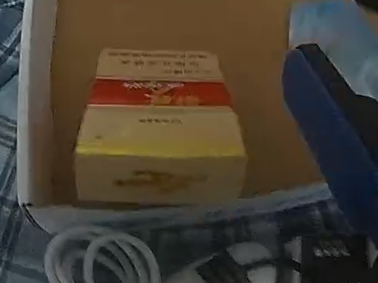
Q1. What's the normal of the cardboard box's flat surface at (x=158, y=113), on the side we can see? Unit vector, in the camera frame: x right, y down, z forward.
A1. x=0.03, y=-0.81, z=-0.59

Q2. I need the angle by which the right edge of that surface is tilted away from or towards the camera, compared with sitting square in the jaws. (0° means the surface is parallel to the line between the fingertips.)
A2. 2° towards

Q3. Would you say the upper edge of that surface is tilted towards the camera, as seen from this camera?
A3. no

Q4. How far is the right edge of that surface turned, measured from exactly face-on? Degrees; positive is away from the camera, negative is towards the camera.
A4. 0

